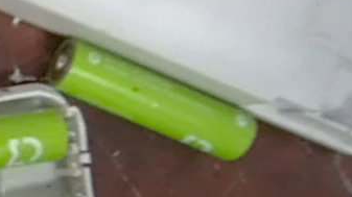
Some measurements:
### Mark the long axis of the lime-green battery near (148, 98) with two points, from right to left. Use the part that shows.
(252, 143) and (54, 58)

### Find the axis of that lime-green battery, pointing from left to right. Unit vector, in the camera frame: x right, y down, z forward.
[0.79, 0.38, 0.49]

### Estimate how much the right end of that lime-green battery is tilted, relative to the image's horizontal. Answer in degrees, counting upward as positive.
-23

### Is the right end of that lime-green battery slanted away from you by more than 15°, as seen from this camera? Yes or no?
Yes.

